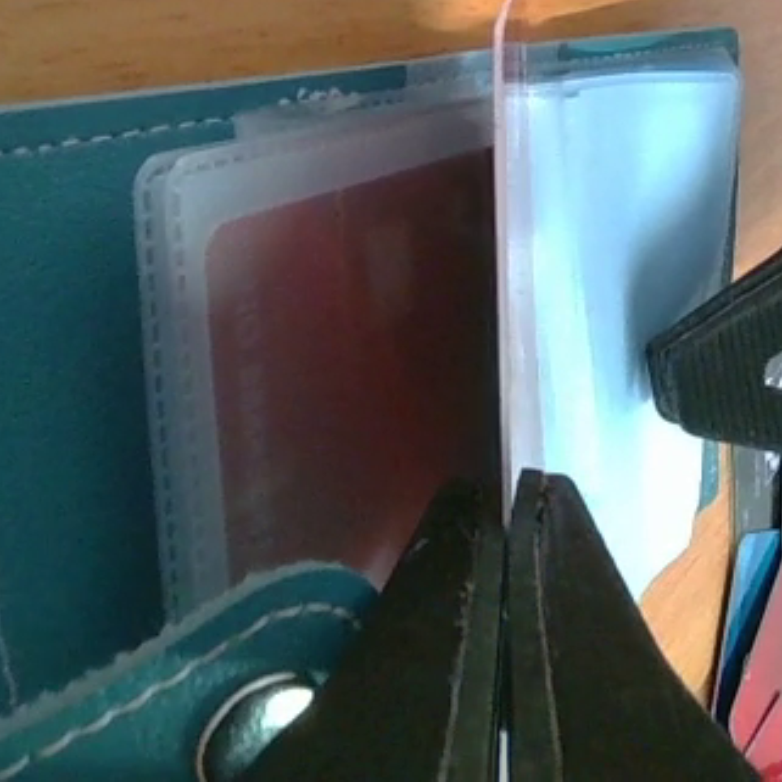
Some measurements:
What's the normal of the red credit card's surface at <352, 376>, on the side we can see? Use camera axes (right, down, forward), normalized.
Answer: x=0.74, y=0.17, z=-0.65
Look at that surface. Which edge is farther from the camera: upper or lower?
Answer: The lower edge.
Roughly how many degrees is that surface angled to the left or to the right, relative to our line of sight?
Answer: 47° to the right.
